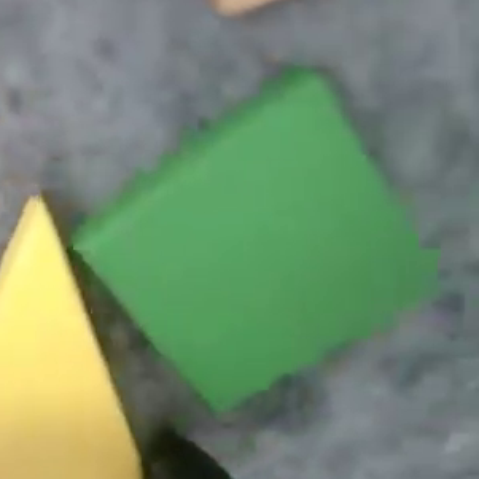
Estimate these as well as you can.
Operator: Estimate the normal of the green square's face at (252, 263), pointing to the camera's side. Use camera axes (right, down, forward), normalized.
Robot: (0.28, 0.31, -0.91)
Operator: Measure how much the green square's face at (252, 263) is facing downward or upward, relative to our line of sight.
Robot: 21 degrees downward.
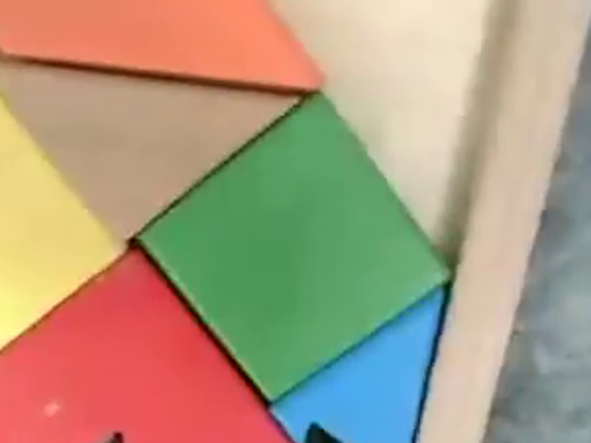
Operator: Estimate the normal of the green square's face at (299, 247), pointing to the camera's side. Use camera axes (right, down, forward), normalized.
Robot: (0.01, 0.22, -0.98)
